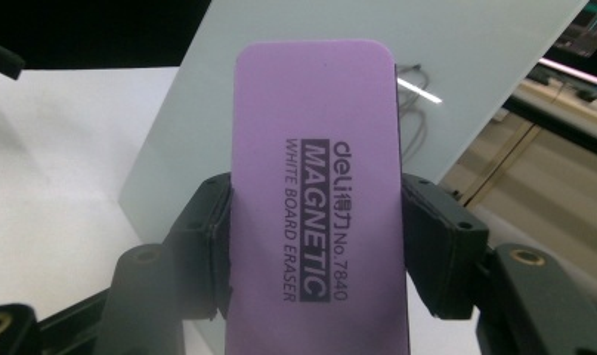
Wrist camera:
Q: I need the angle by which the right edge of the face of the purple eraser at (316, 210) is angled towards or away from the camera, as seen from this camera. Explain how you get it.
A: Normal (right, down, forward): (-0.05, -0.10, -0.99)
Result: 0°
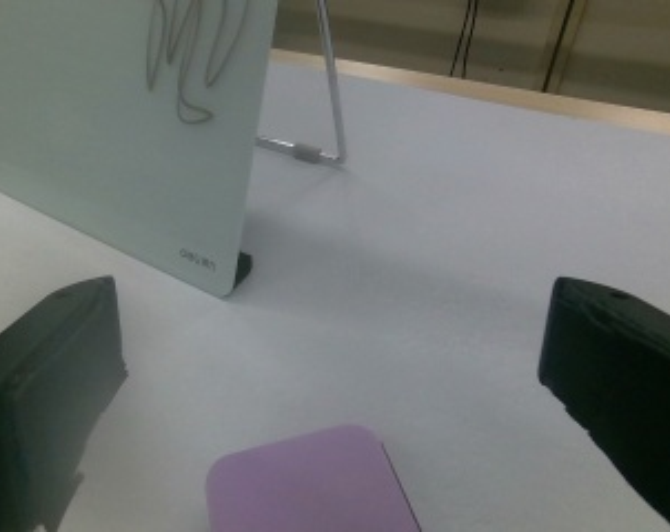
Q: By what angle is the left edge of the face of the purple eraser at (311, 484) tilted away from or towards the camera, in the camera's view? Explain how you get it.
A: Normal (right, down, forward): (0.05, -0.74, -0.67)
Result: 1° towards the camera
